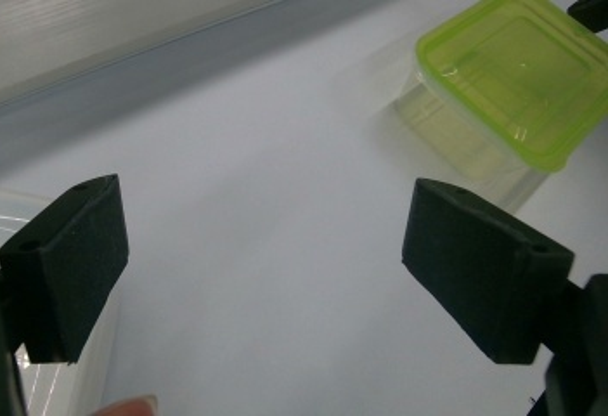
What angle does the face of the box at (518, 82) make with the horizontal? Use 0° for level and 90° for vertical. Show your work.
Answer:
Normal (right, down, forward): (0.29, -0.42, -0.86)
Up: (0.32, -0.43, -0.84)
Result: 2°.
